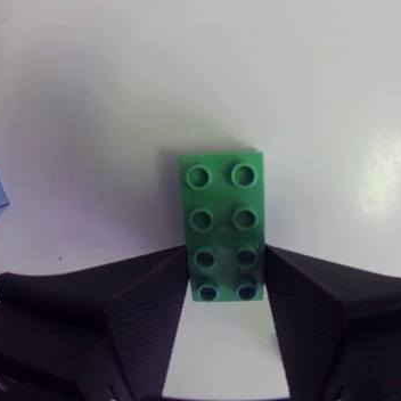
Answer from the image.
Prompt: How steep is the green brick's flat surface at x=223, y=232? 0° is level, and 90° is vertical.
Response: 3 deg

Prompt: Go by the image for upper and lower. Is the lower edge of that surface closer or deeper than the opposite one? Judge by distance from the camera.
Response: deeper

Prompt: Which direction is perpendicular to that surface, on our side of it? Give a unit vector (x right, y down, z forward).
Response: (-0.08, 0.21, -0.97)

